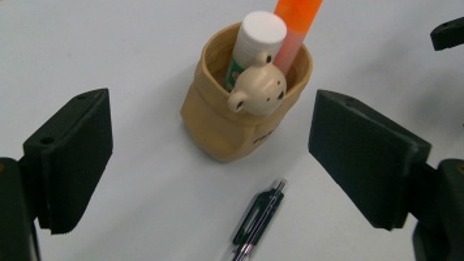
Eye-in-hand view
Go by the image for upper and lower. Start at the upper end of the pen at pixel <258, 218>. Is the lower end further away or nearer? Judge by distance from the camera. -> Nearer
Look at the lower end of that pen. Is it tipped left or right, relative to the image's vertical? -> Left
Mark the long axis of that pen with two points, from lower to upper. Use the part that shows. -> <232, 260> and <283, 179>
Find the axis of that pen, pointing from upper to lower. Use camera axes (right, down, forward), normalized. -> x=-0.56, y=0.70, z=-0.45
